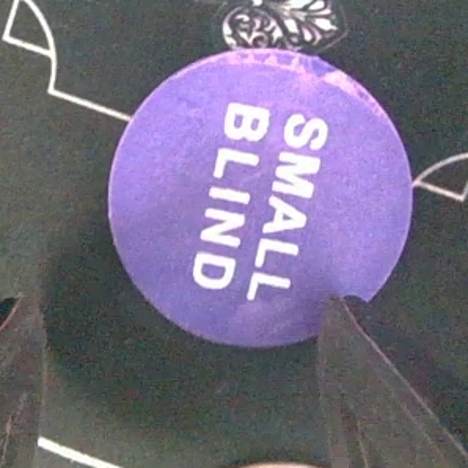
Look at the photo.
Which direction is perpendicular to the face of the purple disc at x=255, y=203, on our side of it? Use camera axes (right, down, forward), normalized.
(0.05, 0.29, -0.96)
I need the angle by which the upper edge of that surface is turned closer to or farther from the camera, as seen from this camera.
14 degrees closer
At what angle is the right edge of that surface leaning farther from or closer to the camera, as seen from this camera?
5 degrees farther
